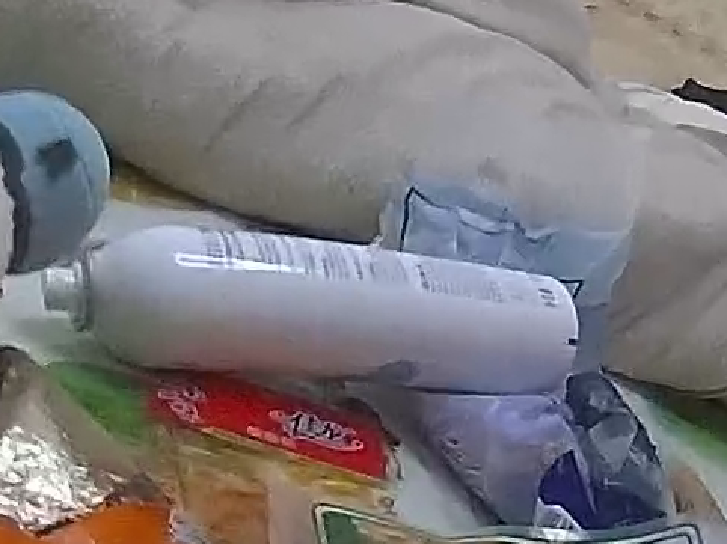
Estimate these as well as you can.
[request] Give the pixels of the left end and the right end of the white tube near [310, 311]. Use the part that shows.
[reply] [42, 296] and [576, 340]
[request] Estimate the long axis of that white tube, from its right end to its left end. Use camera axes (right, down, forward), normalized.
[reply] [-0.91, -0.10, -0.41]
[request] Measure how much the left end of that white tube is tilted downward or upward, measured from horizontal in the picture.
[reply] 5° upward.
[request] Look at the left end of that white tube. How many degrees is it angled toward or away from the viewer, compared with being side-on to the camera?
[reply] 23° toward the viewer.
